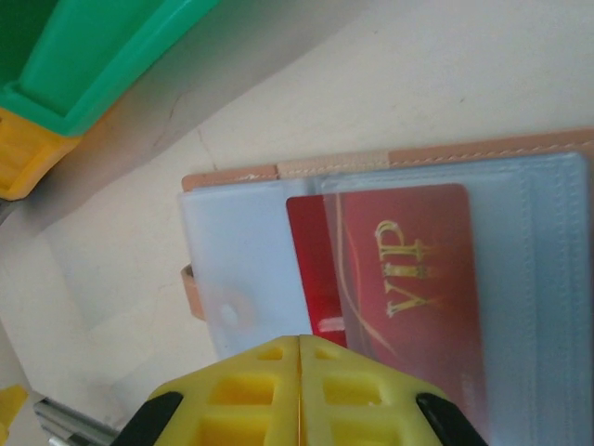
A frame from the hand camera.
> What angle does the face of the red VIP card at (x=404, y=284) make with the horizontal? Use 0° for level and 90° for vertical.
3°
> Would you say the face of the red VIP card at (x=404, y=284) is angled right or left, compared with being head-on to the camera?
left
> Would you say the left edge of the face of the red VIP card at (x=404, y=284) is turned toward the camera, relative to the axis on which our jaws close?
no
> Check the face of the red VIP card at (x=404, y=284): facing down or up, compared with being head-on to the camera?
down
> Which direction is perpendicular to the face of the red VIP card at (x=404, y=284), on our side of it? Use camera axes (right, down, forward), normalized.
[-0.58, 0.27, -0.77]
